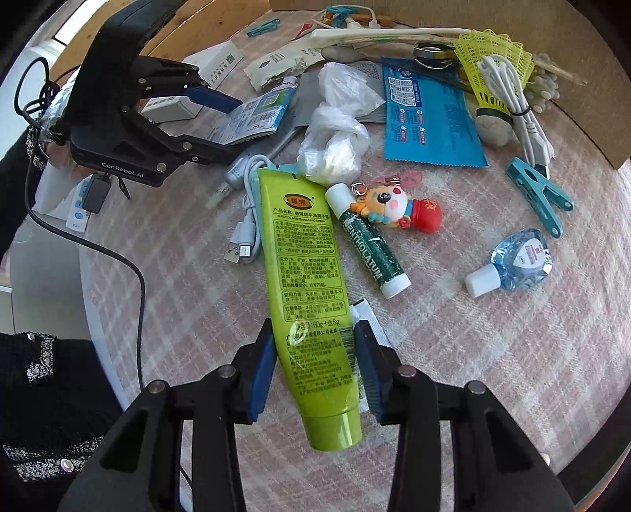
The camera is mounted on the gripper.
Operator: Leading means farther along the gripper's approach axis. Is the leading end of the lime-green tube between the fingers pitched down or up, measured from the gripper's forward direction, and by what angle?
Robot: Up by 56 deg
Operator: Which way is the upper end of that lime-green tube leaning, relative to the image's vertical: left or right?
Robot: Left
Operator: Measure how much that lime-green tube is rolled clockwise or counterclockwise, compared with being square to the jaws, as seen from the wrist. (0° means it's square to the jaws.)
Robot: Counterclockwise by 12 deg
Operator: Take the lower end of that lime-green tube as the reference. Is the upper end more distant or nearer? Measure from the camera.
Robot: More distant
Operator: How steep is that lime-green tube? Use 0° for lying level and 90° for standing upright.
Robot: 5 deg
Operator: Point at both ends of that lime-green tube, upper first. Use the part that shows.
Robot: (288,164) and (337,450)
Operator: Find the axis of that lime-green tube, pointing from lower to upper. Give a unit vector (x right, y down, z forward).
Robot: [-0.17, -0.92, 0.34]
